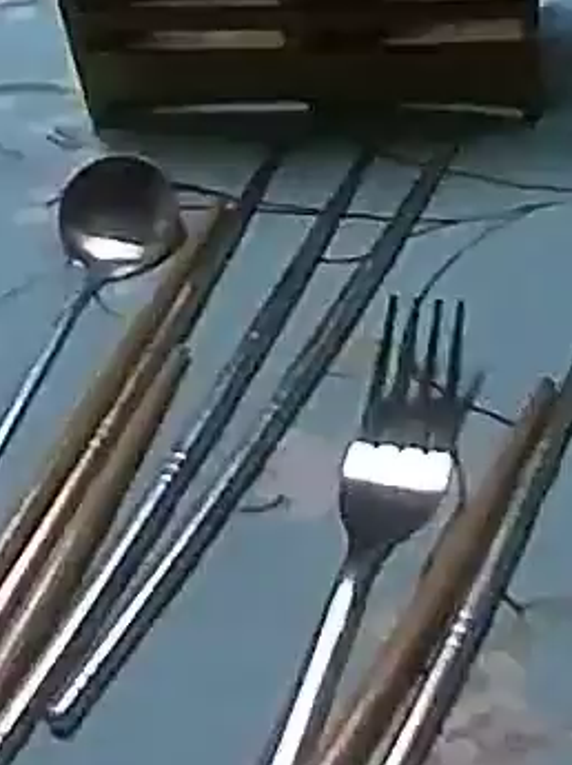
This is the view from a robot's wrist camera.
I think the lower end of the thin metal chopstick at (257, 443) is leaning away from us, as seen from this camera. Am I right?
No.
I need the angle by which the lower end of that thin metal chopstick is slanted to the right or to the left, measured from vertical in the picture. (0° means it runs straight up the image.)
To the left by 34 degrees.
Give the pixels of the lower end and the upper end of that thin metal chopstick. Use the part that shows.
(52, 728) and (453, 145)
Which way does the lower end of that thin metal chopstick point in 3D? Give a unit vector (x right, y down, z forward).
x=-0.46, y=0.71, z=-0.54
